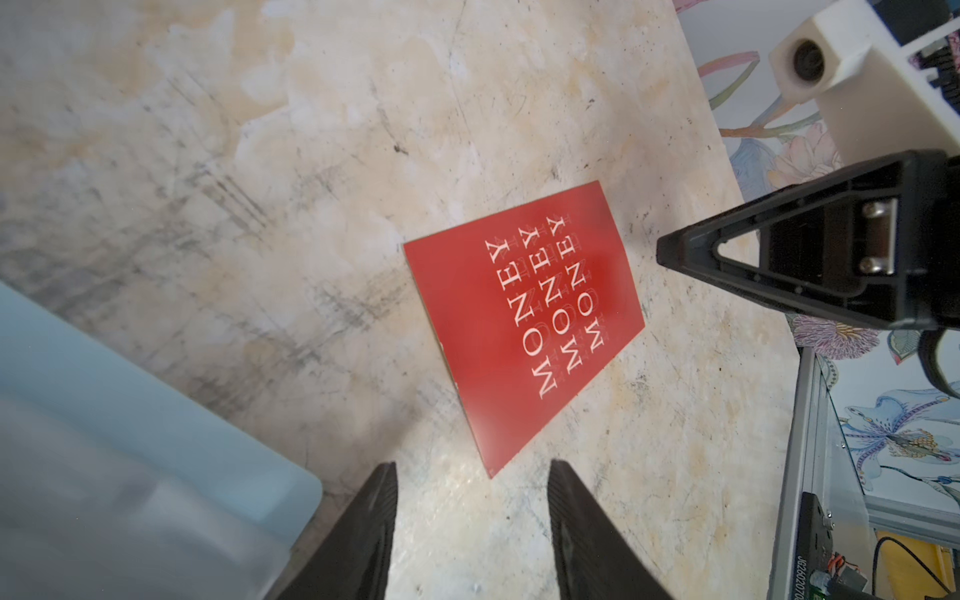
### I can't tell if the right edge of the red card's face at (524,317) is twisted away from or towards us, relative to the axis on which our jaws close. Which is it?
Away from us

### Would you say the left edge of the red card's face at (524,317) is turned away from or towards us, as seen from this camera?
Towards us

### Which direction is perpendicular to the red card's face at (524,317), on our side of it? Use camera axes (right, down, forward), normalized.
(0.59, -0.13, -0.80)

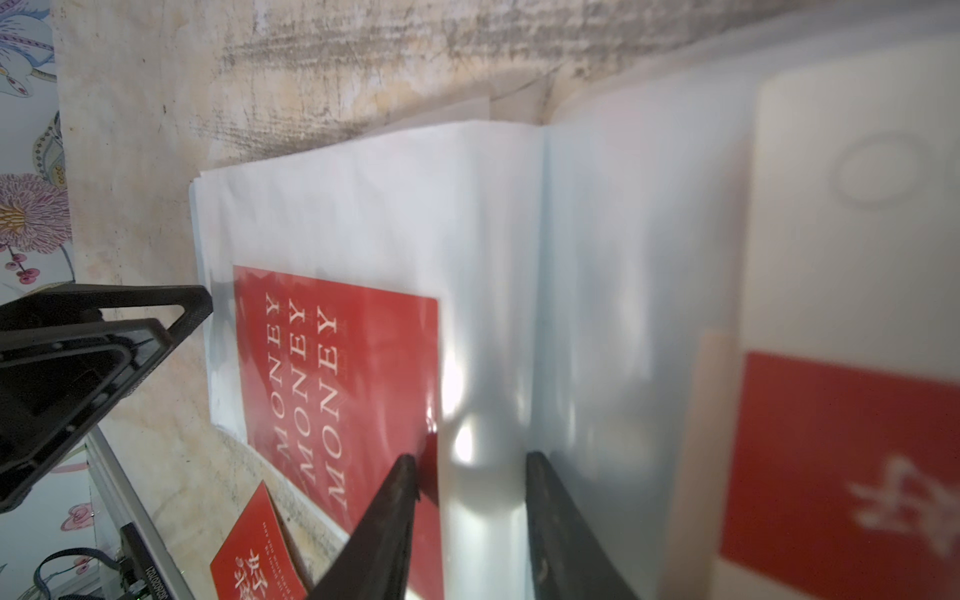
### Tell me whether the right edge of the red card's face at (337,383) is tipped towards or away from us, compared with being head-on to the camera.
Towards us

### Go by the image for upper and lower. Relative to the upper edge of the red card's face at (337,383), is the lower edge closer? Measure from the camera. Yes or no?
No

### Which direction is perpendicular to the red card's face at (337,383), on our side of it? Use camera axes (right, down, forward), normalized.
(-0.54, 0.13, -0.83)

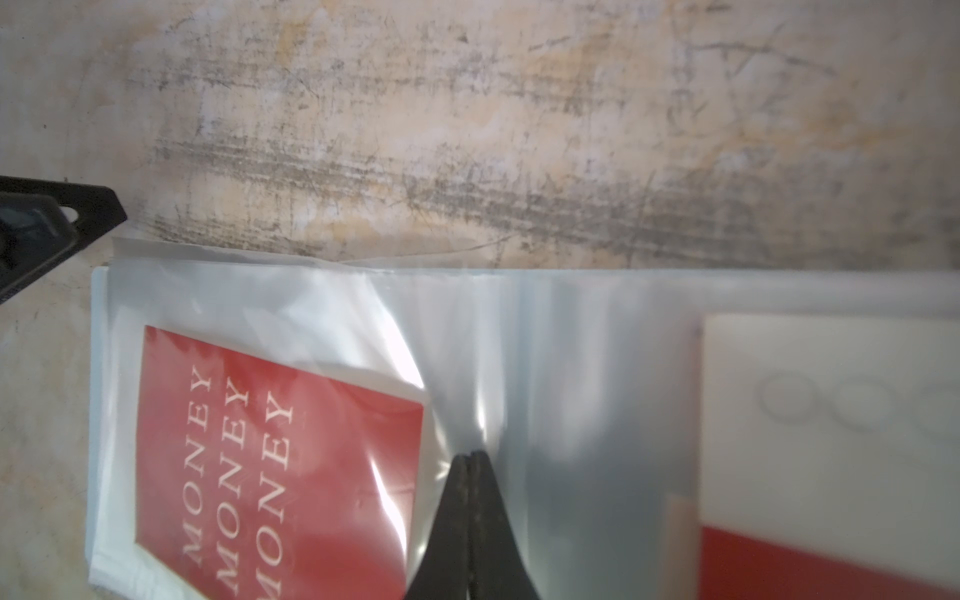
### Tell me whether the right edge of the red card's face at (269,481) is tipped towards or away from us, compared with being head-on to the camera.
Towards us

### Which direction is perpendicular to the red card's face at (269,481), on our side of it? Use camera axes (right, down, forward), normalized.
(-0.32, -0.01, -0.95)

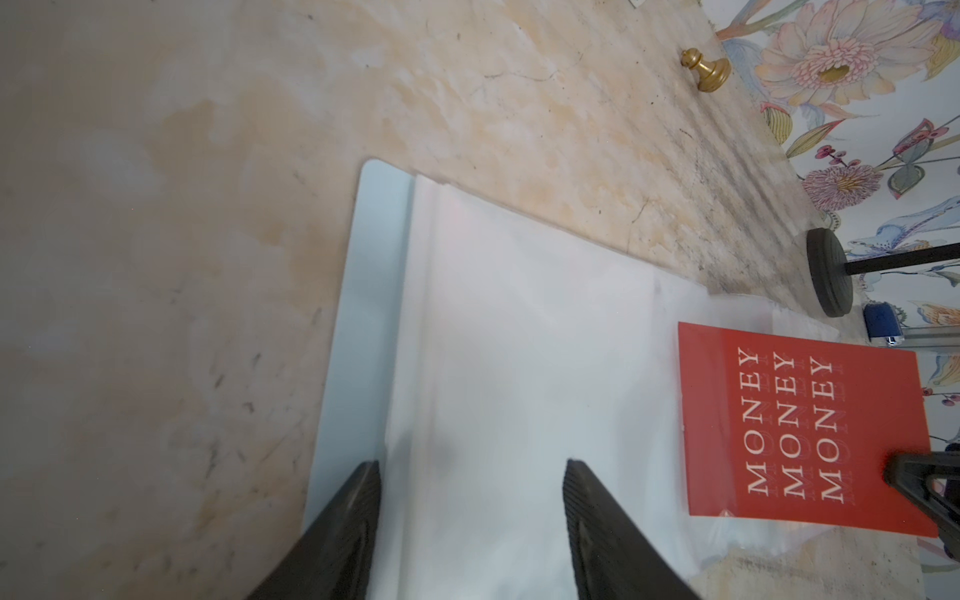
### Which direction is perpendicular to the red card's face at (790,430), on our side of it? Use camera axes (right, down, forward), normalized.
(-0.17, -0.23, -0.96)

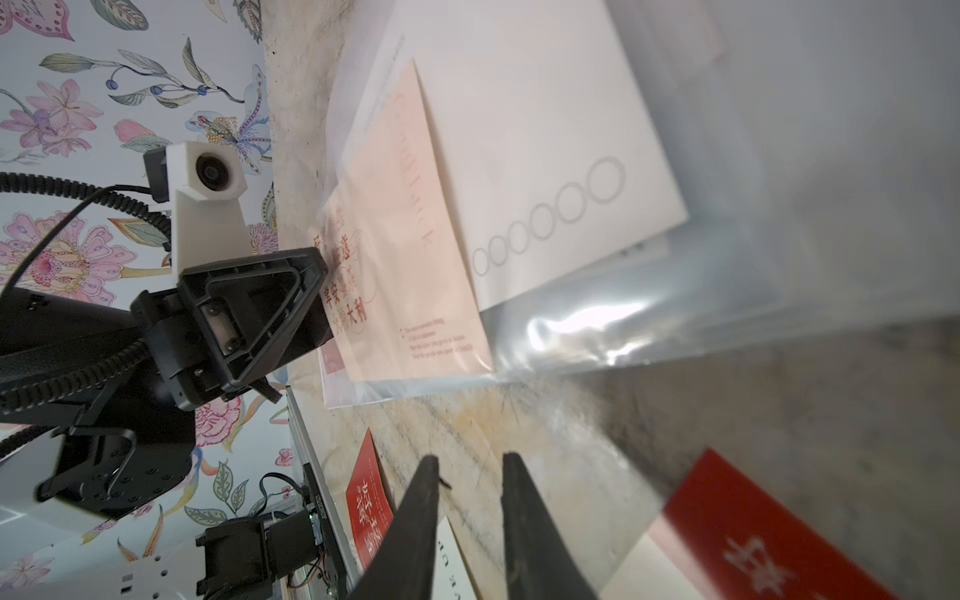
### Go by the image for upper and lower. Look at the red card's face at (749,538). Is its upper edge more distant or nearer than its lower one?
Nearer

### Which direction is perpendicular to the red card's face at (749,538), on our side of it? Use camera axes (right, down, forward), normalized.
(-0.79, 0.12, -0.60)

